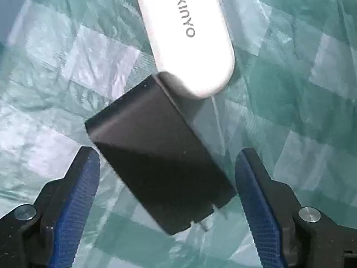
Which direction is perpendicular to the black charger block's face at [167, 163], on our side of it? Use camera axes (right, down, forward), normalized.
(0.03, 0.19, -0.98)
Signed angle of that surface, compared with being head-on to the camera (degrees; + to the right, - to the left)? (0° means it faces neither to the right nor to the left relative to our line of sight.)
0
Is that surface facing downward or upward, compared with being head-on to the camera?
down
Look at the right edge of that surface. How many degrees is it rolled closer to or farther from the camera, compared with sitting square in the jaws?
closer by 1°
